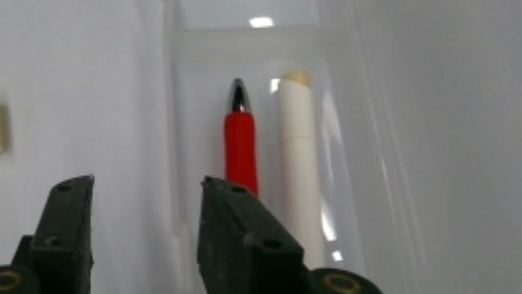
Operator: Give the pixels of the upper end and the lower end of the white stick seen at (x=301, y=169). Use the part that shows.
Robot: (x=293, y=71) and (x=308, y=267)
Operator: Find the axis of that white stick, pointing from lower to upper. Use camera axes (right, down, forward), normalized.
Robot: [-0.06, -0.96, 0.27]
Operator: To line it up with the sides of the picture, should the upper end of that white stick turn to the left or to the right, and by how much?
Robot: turn it 4 deg to the right
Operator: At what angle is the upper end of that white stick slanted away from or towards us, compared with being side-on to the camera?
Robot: 13 deg away from us
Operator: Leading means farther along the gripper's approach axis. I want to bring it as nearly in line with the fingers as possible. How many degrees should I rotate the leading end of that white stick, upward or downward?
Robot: turn it 60 deg downward
